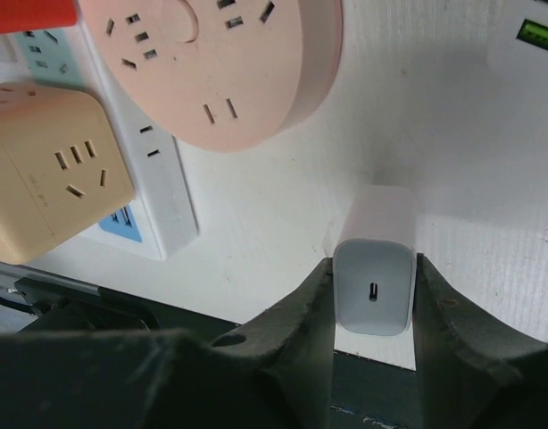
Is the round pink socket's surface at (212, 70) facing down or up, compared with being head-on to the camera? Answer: Down.
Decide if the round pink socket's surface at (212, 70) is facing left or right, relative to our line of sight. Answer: Left.
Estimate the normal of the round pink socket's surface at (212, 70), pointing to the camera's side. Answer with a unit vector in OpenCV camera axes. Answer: [-0.56, 0.49, -0.67]
